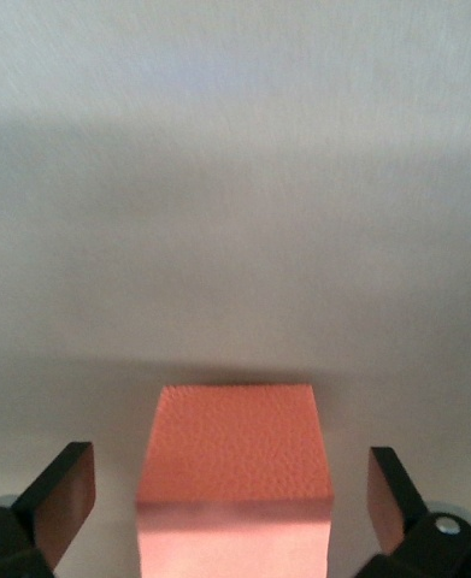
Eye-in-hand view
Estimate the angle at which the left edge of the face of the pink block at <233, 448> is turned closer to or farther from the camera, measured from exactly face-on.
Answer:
farther by 1°
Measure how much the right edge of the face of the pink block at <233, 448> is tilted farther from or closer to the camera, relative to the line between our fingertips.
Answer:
farther by 2°
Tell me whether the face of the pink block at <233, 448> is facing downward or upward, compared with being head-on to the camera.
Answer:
up
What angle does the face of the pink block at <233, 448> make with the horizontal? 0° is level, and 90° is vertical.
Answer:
87°
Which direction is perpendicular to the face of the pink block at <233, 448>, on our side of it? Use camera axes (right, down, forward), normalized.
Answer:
(0.00, -0.91, -0.41)
